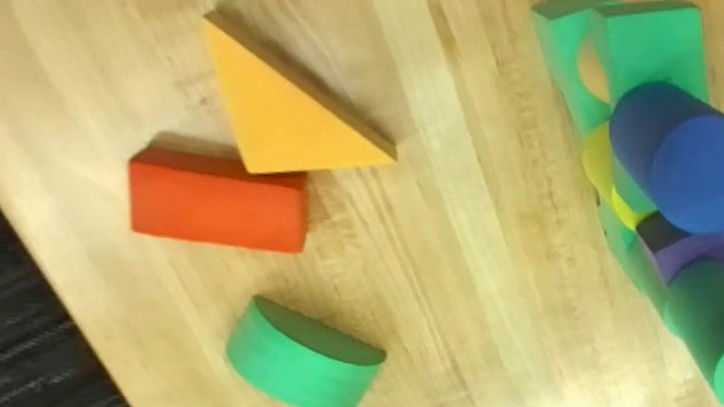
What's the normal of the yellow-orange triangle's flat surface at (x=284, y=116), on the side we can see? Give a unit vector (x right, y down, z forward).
[0.04, 0.20, -0.98]
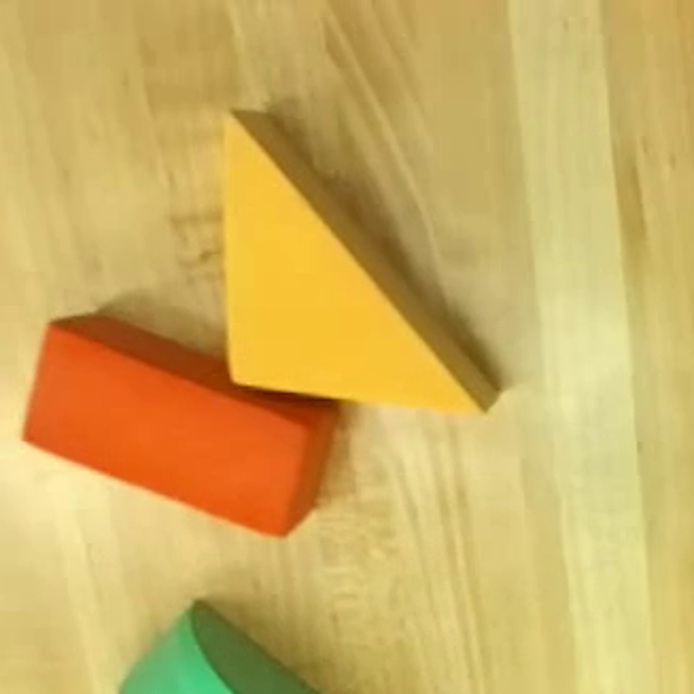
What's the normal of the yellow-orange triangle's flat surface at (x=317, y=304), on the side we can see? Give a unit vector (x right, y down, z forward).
[-0.16, 0.04, -0.99]
